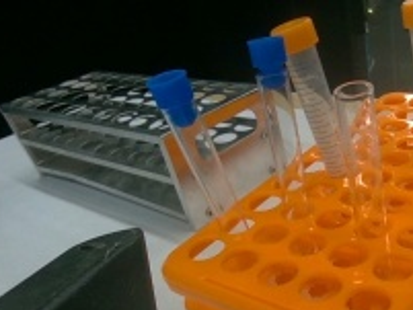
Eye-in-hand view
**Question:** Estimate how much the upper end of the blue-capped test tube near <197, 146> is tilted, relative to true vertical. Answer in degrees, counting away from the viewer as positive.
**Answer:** -9

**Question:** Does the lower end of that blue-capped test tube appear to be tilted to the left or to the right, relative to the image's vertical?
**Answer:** to the right

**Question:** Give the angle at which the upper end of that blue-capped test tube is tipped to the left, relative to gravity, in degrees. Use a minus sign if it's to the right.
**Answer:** 6

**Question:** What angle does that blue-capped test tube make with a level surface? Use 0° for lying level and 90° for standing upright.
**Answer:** 80°

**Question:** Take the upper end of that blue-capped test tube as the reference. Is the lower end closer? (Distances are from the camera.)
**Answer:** no

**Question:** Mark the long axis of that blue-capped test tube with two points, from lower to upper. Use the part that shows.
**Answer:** <228, 212> and <162, 73>

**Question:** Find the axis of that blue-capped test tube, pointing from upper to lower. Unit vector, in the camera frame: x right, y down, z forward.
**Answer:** (0.34, 0.80, 0.50)

